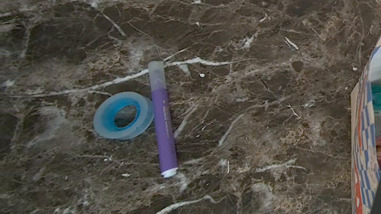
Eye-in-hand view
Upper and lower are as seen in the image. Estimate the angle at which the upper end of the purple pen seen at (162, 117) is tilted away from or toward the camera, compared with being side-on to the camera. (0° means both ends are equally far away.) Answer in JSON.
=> {"direction": "away", "degrees": 15}
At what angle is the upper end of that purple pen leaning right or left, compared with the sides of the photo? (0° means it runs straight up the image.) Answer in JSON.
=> {"direction": "left", "degrees": 7}
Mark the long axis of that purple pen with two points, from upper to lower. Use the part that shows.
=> (155, 60) and (169, 176)
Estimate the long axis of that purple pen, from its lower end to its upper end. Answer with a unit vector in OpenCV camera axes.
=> [-0.20, -0.94, 0.26]
